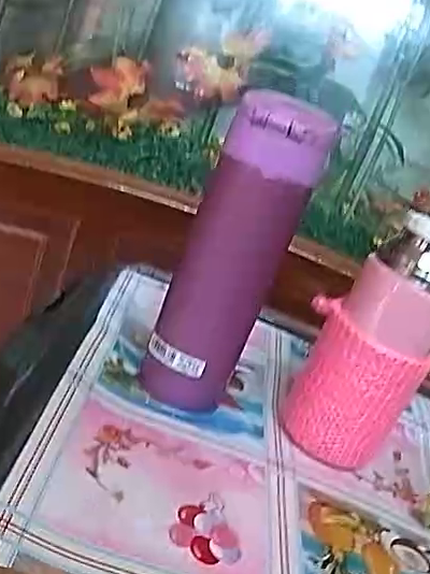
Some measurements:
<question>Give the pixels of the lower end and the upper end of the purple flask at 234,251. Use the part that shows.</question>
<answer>173,406 and 294,98</answer>
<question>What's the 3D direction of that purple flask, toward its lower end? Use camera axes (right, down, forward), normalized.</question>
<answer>x=-0.35, y=0.90, z=0.26</answer>
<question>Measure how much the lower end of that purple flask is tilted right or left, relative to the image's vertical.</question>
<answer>22 deg left</answer>
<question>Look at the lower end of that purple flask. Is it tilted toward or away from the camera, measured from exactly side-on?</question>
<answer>Away</answer>
